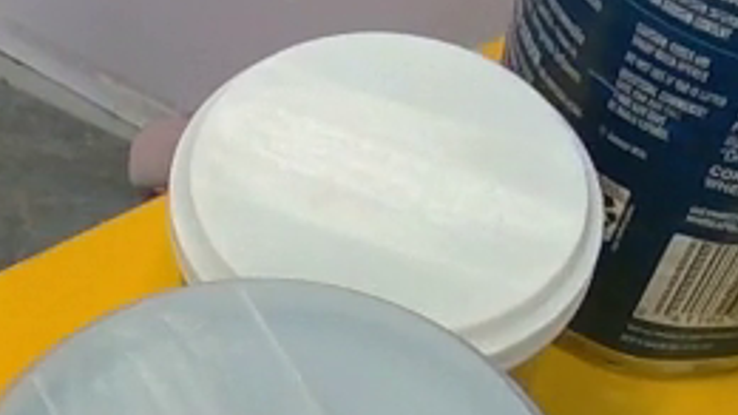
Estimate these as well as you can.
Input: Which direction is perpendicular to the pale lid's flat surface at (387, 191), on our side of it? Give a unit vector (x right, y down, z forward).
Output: x=0.08, y=-0.68, z=-0.73
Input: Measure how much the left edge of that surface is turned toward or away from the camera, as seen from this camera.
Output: 7° toward
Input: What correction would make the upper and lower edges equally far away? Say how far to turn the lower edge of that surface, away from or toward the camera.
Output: turn it 44° away from the camera
